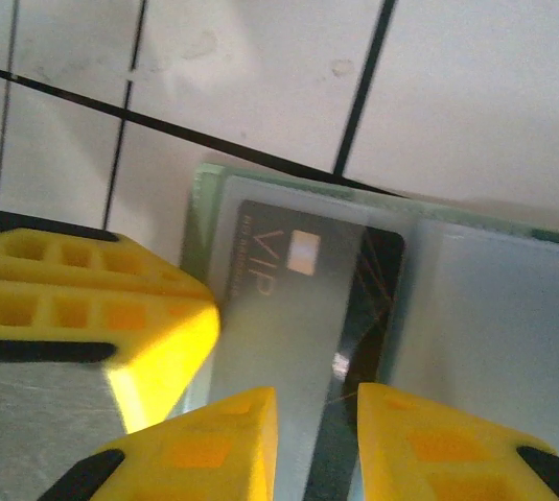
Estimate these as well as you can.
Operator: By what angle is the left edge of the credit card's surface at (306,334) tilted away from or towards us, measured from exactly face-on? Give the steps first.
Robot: Normal (right, down, forward): [-0.58, 0.04, -0.81]
Result: 33° away
